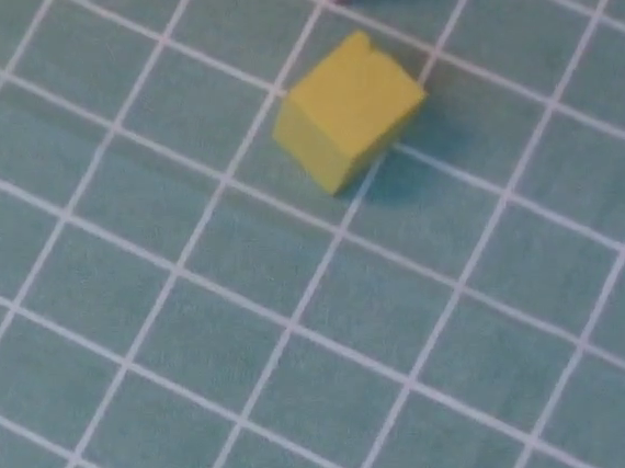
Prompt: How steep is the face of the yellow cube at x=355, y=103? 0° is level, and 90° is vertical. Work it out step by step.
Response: Normal (right, down, forward): [0.14, -0.30, -0.94]
Up: [0.14, -0.33, -0.93]
Result: 2 deg

